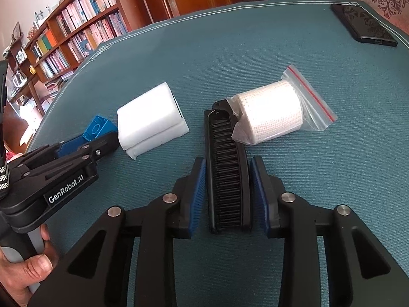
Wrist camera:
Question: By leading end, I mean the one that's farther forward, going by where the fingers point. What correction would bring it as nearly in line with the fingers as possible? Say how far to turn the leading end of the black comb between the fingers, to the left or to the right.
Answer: turn it 10 deg right

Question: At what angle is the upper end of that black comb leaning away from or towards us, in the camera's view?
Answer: 26 deg away

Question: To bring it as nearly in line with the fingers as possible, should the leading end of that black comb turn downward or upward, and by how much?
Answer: turn it 36 deg down

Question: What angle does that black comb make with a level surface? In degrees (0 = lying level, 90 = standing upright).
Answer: 4 deg

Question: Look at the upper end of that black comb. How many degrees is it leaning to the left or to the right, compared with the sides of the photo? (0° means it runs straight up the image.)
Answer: 8 deg left

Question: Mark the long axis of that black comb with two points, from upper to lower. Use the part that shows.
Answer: (216,101) and (235,232)

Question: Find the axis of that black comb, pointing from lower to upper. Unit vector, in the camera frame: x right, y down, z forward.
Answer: (-0.07, -0.89, 0.46)

